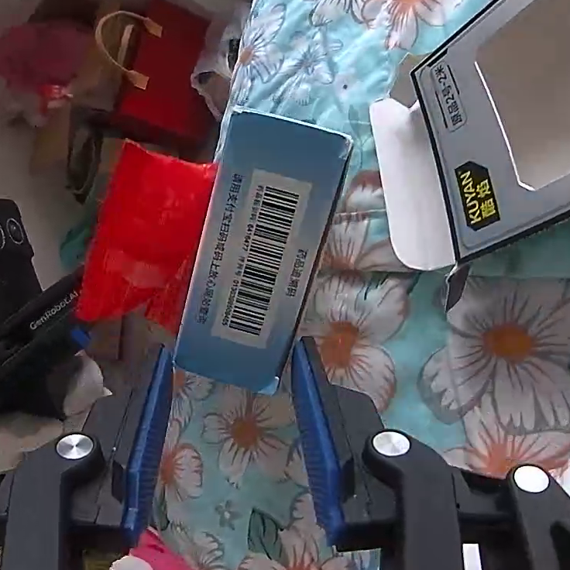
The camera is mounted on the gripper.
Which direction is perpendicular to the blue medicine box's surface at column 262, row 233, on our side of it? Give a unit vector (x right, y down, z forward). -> (-0.11, 0.30, -0.95)
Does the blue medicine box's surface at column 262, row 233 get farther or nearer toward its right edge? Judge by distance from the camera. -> Nearer.
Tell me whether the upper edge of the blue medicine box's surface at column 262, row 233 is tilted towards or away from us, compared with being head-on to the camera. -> Towards.
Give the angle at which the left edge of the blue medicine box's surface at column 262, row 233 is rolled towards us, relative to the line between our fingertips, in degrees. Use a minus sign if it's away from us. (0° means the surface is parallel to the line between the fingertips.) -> -13
